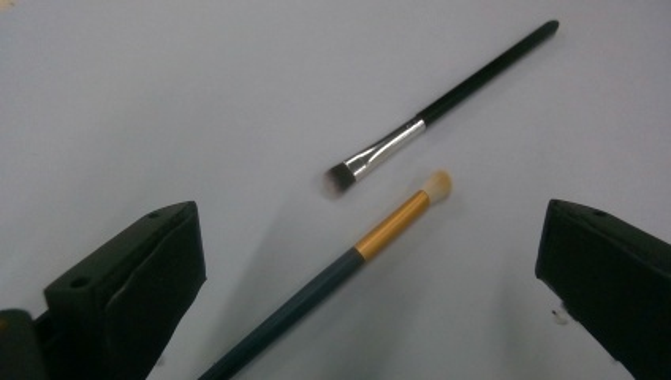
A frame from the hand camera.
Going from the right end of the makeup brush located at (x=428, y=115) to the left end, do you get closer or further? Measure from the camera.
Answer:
Closer
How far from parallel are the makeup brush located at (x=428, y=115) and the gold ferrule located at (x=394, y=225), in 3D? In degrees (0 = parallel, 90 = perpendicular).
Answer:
2 degrees
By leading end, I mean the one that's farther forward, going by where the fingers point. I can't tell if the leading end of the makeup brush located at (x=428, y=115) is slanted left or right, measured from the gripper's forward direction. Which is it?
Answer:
Right
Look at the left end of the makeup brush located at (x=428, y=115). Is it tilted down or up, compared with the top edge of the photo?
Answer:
Down
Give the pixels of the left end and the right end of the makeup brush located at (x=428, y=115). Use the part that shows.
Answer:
(x=327, y=189) and (x=557, y=22)
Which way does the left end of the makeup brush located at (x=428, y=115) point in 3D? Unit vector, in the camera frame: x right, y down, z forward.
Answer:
(-0.79, 0.57, -0.23)
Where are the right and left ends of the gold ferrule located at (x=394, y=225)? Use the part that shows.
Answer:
(x=428, y=196) and (x=361, y=254)
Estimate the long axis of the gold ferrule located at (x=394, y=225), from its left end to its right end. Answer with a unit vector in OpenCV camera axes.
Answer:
(0.76, -0.60, 0.24)
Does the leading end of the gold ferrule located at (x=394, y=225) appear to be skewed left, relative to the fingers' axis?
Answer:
No
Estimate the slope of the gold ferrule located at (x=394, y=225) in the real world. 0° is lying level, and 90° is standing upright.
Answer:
3 degrees
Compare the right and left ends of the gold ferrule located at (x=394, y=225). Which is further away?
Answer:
Right
